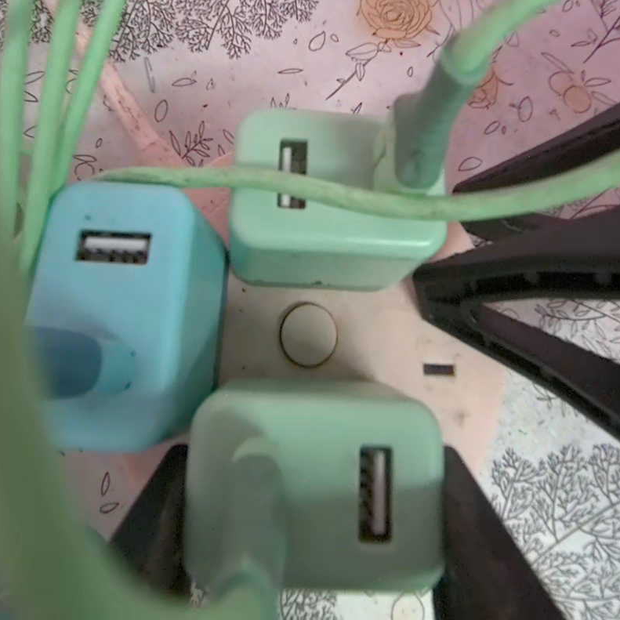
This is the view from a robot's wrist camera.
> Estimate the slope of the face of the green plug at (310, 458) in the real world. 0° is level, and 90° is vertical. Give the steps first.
Normal (right, down, forward): [0.03, -0.01, -1.00]
Up: [0.10, -0.08, -0.99]
Result: 5°.
